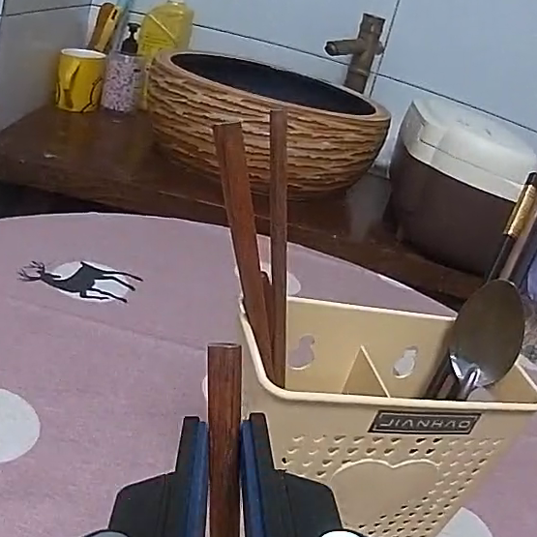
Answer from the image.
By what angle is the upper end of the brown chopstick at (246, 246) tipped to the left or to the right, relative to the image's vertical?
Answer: left by 10°
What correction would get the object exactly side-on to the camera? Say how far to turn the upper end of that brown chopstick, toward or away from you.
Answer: turn it away from me by 22°
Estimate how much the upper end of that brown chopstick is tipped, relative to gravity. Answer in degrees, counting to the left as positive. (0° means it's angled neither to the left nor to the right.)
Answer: 24
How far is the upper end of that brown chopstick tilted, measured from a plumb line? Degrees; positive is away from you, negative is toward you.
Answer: 1
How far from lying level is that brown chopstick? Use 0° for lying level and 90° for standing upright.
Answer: 66°
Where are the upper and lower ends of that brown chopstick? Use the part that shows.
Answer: (224, 122) and (268, 371)
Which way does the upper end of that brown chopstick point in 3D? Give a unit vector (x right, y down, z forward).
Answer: x=-0.15, y=-0.91, z=-0.40
